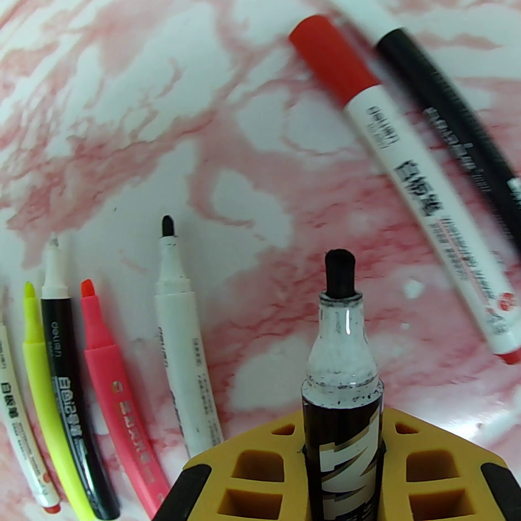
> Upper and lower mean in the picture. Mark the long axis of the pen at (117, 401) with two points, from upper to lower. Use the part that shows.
(87, 279) and (165, 514)
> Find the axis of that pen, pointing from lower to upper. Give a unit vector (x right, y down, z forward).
x=-0.21, y=-0.97, z=0.09
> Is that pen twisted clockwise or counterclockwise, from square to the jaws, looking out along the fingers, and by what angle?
Counterclockwise by 16 degrees
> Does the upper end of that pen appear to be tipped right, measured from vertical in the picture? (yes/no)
No
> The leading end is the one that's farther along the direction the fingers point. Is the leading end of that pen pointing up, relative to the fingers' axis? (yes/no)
Yes
